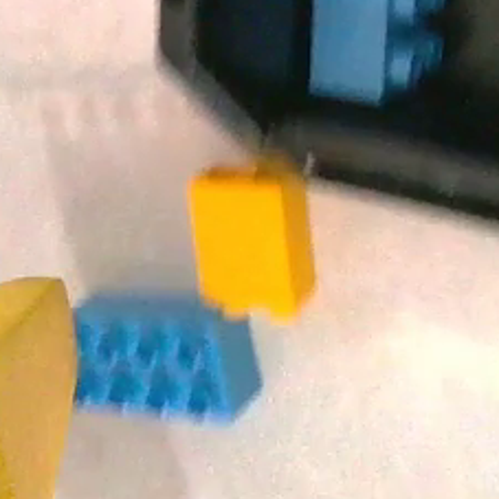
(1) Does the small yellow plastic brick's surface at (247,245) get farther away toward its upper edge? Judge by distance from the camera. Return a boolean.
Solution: False
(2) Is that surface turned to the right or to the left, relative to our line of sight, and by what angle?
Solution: To the left by 33°
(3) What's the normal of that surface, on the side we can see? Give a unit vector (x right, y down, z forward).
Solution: [-0.50, 0.38, -0.78]
